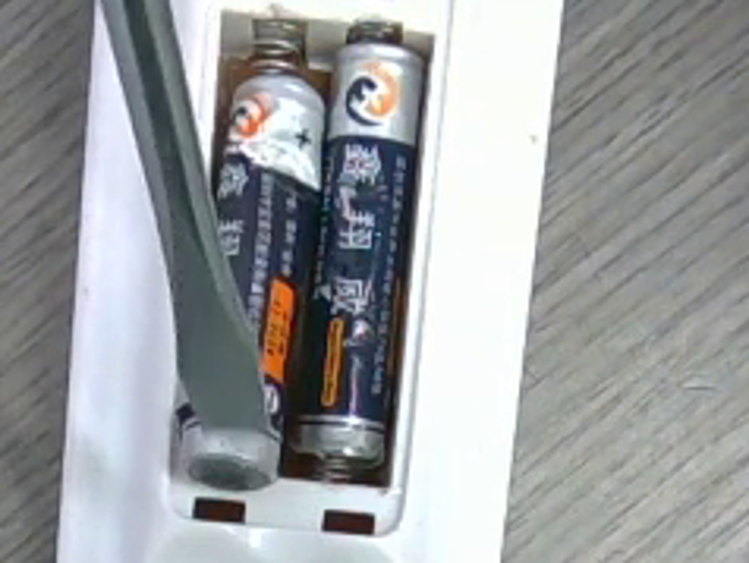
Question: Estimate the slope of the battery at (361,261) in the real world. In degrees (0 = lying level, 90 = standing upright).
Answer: 2 degrees

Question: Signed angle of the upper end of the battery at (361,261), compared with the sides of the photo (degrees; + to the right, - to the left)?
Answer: 7

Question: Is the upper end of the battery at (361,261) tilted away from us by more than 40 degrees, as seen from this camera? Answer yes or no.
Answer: No

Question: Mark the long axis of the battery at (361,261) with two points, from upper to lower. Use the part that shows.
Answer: (389,21) and (335,477)

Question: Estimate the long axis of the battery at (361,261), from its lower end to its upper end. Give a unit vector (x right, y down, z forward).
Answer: [0.11, -0.96, 0.25]

